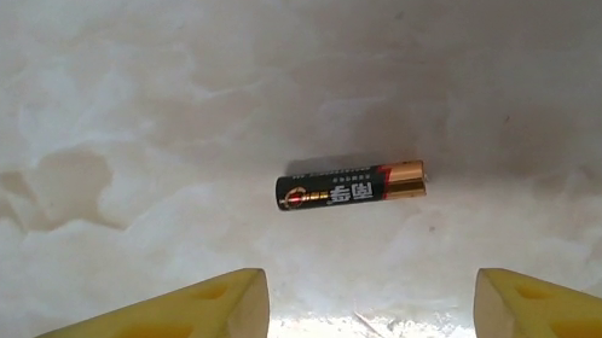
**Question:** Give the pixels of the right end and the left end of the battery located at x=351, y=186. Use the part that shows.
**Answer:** x=425, y=177 and x=276, y=196

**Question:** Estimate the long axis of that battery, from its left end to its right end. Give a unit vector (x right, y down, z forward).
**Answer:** (0.96, -0.12, -0.25)

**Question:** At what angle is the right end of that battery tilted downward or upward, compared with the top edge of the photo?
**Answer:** Up by 8 deg.

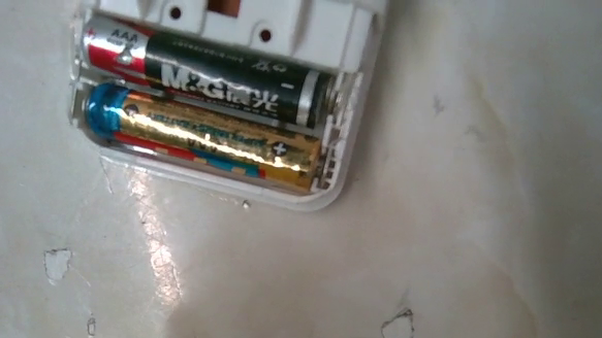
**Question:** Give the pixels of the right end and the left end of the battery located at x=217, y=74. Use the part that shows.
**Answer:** x=329, y=104 and x=82, y=39

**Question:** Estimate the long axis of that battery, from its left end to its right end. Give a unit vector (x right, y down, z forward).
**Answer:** (0.96, 0.25, -0.11)

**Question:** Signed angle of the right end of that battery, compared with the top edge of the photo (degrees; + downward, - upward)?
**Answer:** 15

